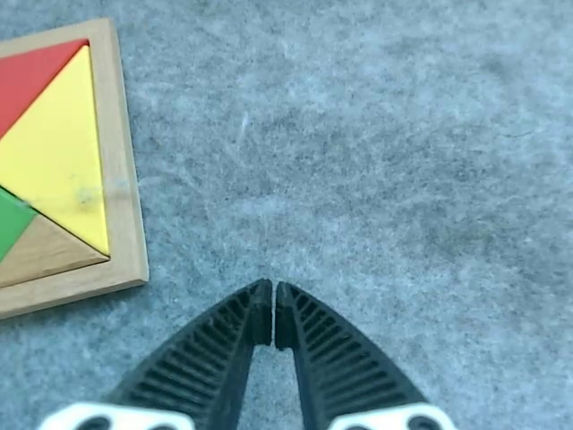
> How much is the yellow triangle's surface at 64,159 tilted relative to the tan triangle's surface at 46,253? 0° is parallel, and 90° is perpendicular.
2°.
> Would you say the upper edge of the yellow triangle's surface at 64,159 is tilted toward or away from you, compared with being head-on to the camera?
Away.
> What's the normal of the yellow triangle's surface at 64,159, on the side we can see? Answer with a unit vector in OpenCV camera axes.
(-0.06, -0.29, -0.95)
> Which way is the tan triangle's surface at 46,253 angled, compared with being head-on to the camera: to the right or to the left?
Left.
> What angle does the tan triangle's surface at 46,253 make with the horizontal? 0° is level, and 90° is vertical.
0°.
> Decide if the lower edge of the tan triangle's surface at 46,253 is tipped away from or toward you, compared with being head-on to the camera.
Toward.
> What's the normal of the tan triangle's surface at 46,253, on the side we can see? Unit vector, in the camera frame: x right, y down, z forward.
(-0.09, -0.27, -0.96)
